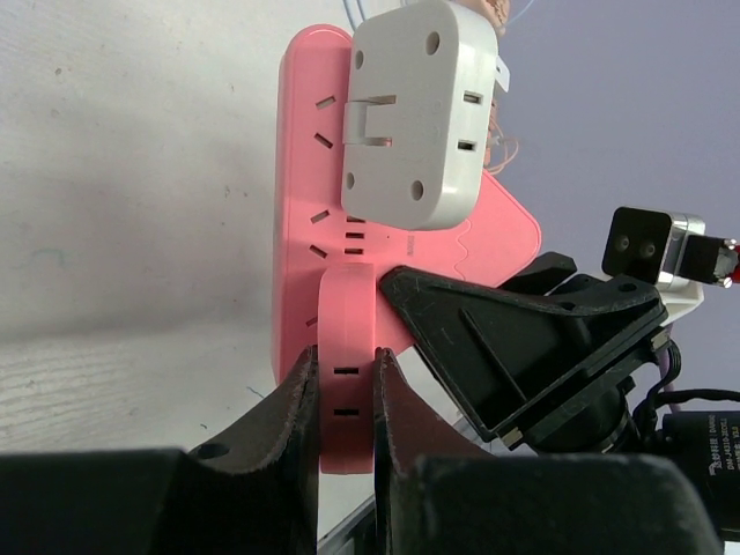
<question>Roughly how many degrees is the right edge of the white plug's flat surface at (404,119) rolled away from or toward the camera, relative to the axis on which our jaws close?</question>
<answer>54 deg toward.</answer>
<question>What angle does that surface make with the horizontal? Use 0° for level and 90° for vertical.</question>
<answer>68 deg.</answer>
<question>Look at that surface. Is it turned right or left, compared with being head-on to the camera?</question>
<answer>Left.</answer>
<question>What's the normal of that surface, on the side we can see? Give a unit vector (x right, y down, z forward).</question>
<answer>x=-0.80, y=0.04, z=-0.59</answer>
